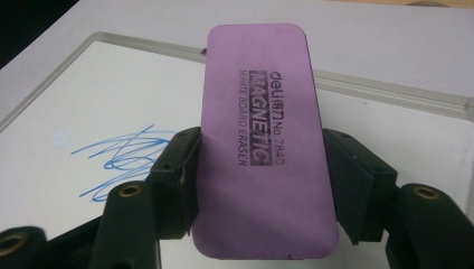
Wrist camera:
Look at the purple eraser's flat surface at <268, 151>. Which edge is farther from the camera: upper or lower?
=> upper
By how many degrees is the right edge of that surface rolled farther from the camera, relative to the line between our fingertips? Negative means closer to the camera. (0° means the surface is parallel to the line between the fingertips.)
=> -4
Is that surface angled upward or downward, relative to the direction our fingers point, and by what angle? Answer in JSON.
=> {"direction": "up", "degrees": 39}
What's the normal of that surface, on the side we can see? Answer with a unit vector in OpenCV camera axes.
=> x=-0.05, y=-0.35, z=-0.93
